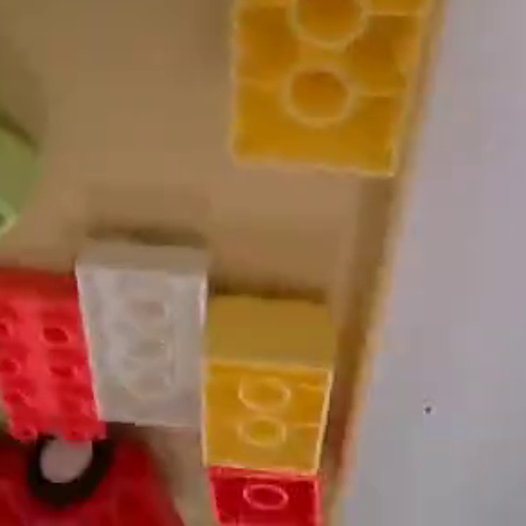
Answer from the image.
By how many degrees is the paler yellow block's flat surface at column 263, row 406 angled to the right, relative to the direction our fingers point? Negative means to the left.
-7
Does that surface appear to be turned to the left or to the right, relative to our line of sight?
To the left
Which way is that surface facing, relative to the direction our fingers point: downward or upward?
Downward
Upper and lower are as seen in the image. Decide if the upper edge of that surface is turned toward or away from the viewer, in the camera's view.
Toward the viewer
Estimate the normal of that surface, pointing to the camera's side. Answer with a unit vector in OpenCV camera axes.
[-0.10, 0.73, -0.68]
